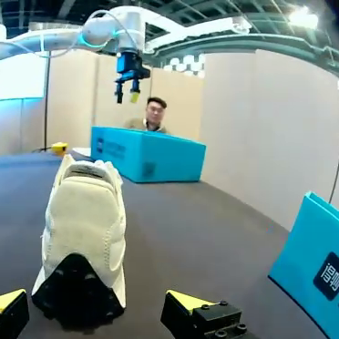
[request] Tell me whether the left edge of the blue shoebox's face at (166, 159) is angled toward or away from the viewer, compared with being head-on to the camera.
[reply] Toward the viewer.
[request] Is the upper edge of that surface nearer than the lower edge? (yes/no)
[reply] Yes.
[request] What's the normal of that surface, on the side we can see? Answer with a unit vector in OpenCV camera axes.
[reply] x=0.68, y=0.28, z=-0.68
